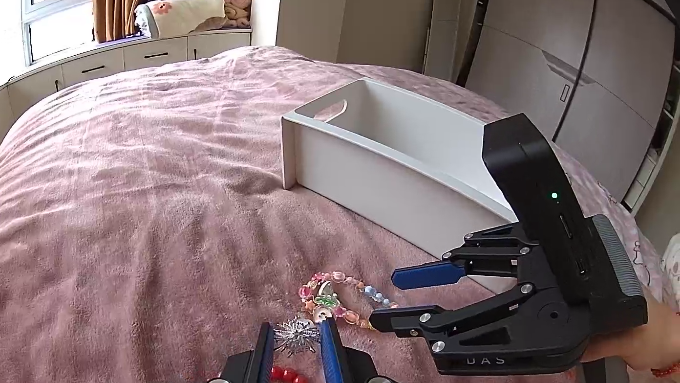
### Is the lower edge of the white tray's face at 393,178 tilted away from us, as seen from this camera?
Yep

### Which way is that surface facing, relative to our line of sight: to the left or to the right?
To the left

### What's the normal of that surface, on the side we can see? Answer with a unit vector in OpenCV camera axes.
[-0.54, 0.57, -0.62]

